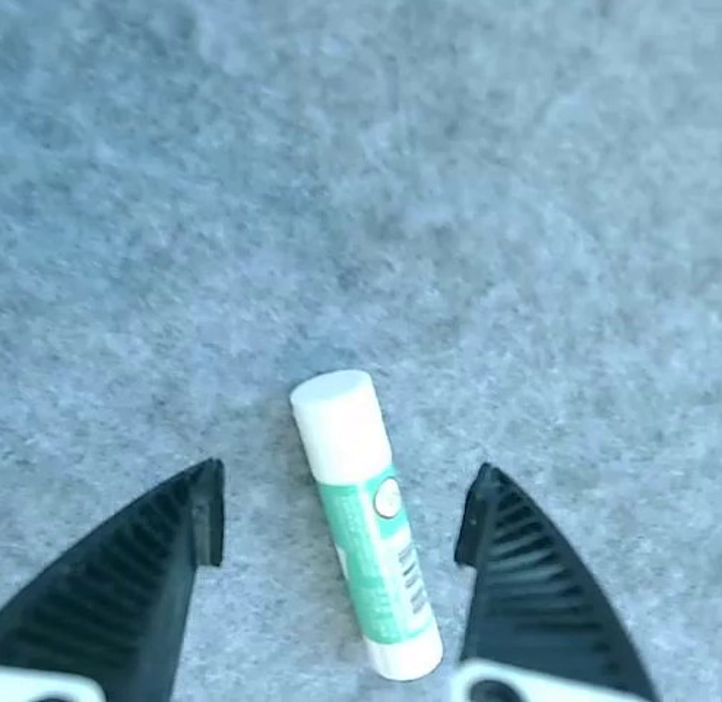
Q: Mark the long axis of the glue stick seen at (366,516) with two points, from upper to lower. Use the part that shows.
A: (325,373) and (413,679)
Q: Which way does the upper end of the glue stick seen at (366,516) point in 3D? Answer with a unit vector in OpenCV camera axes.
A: x=-0.25, y=-0.93, z=-0.27
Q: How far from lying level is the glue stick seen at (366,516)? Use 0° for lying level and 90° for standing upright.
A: 1°
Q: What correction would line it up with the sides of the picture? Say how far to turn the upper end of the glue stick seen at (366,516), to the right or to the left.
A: Turn it right by 16°
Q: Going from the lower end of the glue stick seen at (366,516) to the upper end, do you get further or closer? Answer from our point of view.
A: Closer
